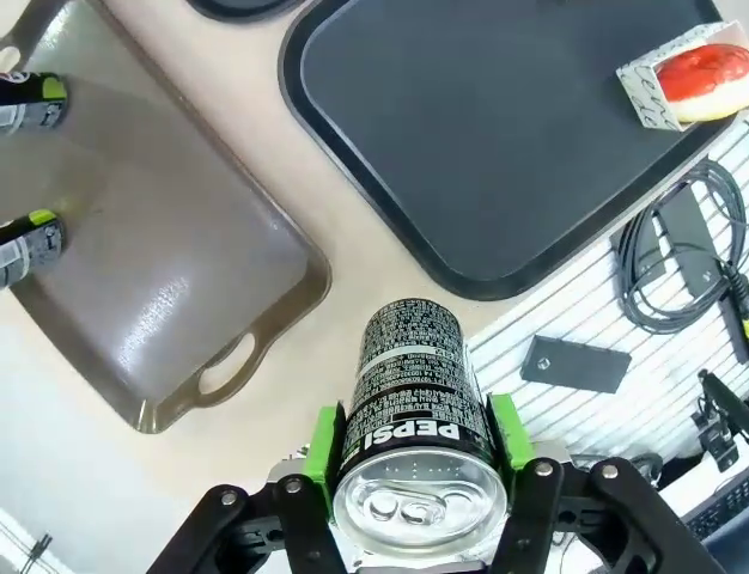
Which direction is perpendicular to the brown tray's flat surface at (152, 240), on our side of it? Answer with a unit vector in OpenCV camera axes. [-0.05, 0.37, -0.93]
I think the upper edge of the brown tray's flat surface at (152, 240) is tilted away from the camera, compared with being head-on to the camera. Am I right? No.
